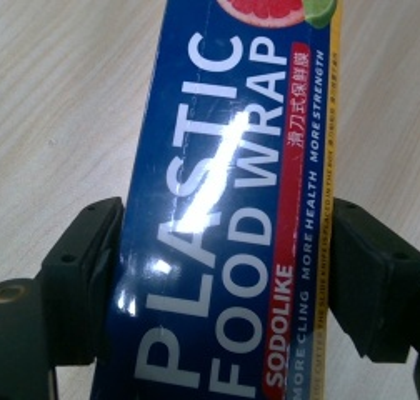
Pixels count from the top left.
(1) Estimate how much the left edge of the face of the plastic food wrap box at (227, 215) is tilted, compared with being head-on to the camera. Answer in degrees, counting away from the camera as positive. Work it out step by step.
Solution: Normal (right, down, forward): x=0.04, y=-0.24, z=-0.97
Result: -5
